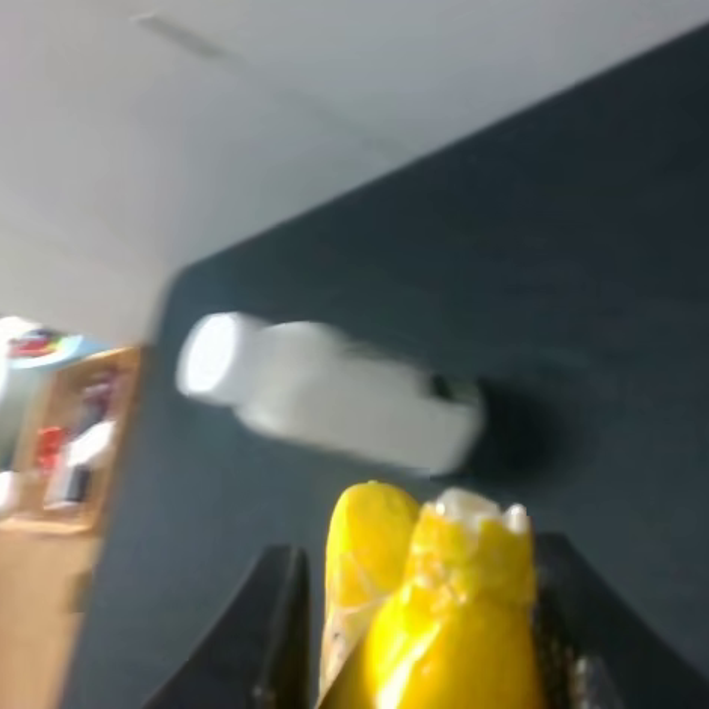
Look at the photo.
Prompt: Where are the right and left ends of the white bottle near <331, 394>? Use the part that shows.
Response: <476, 441> and <183, 347>

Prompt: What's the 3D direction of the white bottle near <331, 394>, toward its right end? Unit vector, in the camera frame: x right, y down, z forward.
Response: [0.78, 0.28, 0.57]

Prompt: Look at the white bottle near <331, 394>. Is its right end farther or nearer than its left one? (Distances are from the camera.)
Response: Farther

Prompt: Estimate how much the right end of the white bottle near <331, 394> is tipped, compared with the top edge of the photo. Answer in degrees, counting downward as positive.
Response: 18

